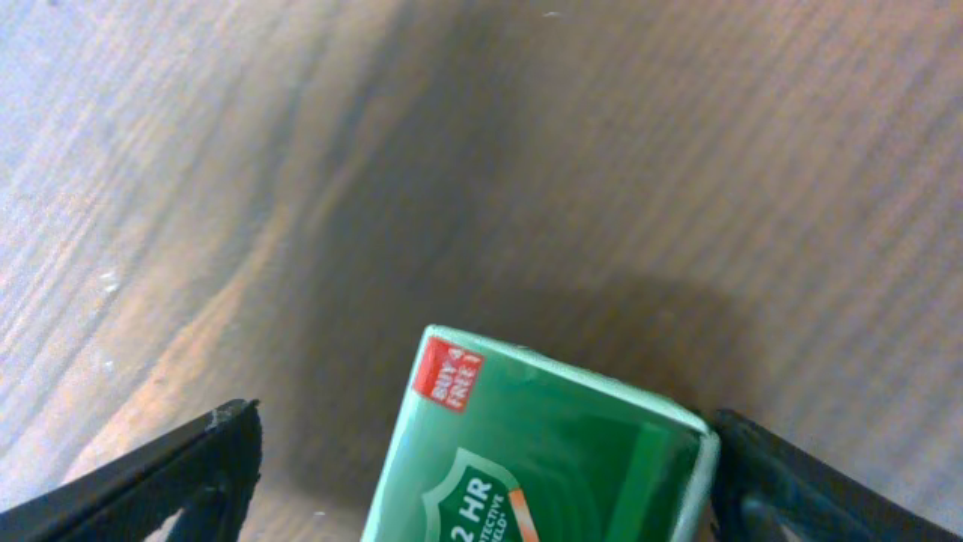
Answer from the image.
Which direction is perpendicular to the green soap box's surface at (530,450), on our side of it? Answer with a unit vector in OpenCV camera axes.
x=-0.29, y=-0.10, z=-0.95
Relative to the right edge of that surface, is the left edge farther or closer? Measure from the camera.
Farther.
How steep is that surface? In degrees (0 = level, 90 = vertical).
4 deg.
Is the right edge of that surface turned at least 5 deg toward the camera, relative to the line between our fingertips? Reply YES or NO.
YES
